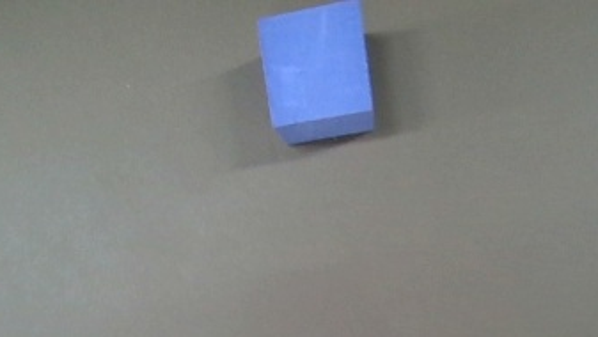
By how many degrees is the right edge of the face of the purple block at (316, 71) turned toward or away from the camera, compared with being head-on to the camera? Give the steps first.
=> Normal (right, down, forward): x=-0.06, y=-0.11, z=-0.99
Result: Toward by 2°
